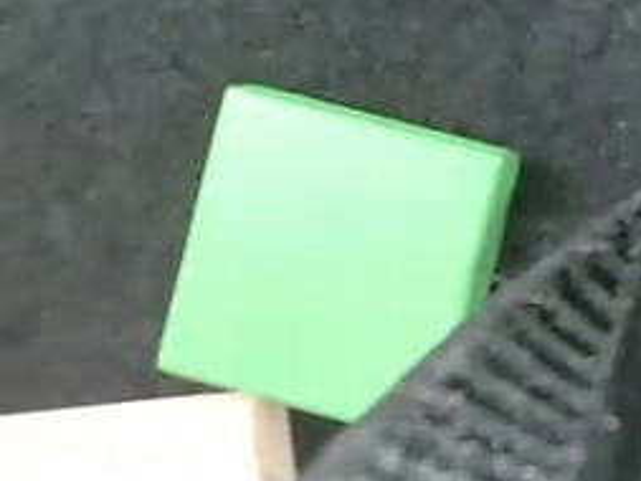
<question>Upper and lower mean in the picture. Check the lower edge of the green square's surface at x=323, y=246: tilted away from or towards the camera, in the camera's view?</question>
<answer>away</answer>
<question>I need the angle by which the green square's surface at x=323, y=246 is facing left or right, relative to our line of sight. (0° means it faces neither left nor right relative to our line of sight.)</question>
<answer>left by 27 degrees</answer>
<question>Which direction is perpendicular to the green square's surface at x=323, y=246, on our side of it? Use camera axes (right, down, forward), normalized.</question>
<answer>(-0.45, 0.14, -0.88)</answer>
